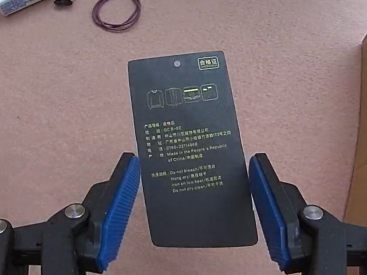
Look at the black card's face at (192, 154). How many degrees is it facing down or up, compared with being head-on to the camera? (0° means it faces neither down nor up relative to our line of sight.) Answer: 1 deg up
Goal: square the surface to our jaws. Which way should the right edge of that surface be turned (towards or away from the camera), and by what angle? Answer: turn it 1 deg towards the camera
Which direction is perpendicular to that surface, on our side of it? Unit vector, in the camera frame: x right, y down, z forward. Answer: (-0.02, -0.08, -1.00)
